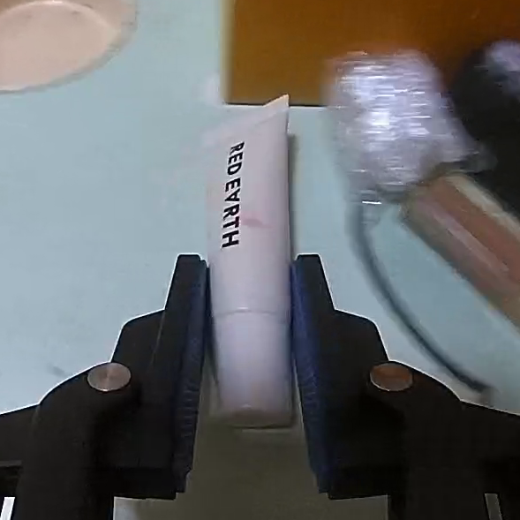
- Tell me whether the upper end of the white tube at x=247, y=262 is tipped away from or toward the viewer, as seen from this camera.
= Away from the viewer.
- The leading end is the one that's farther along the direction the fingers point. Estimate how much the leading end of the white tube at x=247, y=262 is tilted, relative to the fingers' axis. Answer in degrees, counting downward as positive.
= -29
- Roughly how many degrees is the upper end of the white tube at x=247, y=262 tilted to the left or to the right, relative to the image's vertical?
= 3° to the left.
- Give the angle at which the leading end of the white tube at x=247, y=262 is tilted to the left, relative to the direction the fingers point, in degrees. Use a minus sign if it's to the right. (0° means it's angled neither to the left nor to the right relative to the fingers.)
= 2
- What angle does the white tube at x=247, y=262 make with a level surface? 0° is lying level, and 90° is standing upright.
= 3°.
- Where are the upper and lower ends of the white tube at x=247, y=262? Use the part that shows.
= x=240, y=97 and x=255, y=427
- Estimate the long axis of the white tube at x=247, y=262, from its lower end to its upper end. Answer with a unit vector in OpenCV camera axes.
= [-0.05, -0.85, 0.52]
